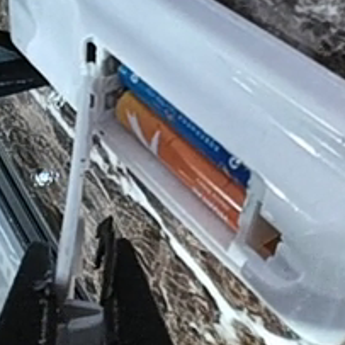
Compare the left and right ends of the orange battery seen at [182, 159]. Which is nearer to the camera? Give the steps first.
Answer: Ends: right [247, 217]; left [117, 100]
Axis, left to right (right, down, forward): x=0.62, y=0.59, z=-0.51
Result: The right end.
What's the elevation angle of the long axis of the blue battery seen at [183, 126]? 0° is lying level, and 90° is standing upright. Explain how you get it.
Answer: Ends: right [250, 181]; left [117, 70]
Axis, left to right (right, down, forward): x=0.62, y=0.59, z=-0.52
Up: x=-0.77, y=0.39, z=-0.50
Result: 0 degrees.
